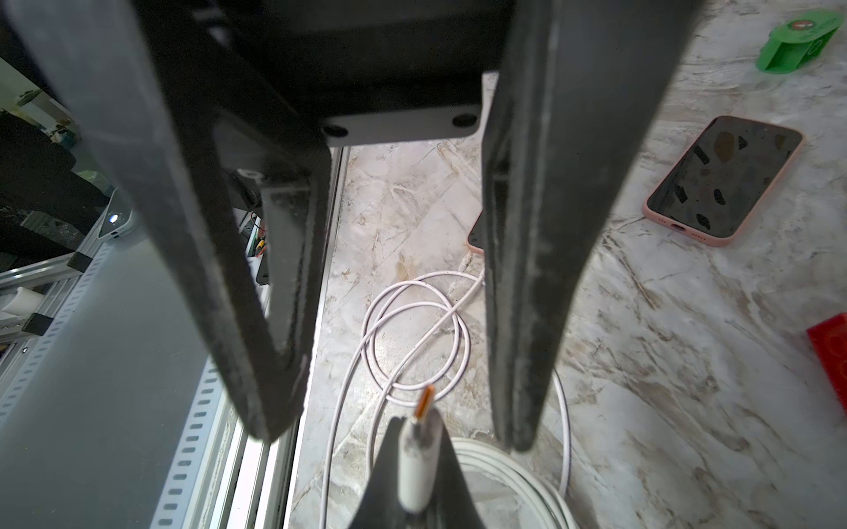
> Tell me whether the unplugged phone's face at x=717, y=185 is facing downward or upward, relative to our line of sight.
Up
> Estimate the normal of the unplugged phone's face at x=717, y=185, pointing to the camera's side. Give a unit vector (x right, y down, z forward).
(-0.28, -0.52, -0.81)
